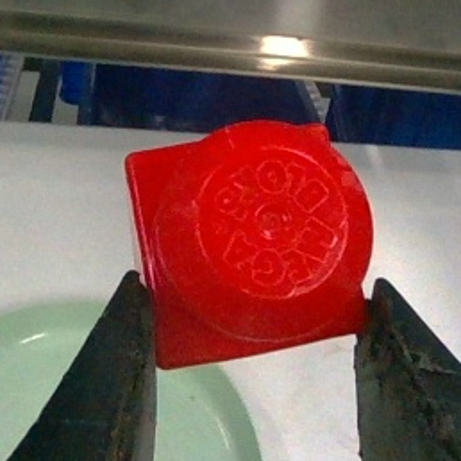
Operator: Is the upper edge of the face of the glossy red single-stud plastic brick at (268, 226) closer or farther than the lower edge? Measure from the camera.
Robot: farther
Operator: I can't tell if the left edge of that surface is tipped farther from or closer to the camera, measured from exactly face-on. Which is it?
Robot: closer
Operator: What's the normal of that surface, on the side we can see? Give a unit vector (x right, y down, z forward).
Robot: [0.21, -0.34, -0.92]
